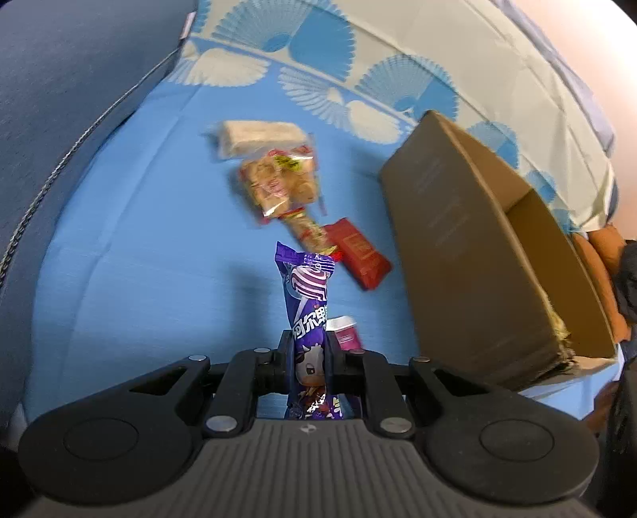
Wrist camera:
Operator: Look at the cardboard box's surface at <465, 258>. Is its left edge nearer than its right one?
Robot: no
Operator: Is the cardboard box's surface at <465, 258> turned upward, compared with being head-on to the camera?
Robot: yes
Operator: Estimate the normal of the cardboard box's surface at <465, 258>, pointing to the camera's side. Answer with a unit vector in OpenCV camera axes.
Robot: x=-0.91, y=-0.24, z=-0.35
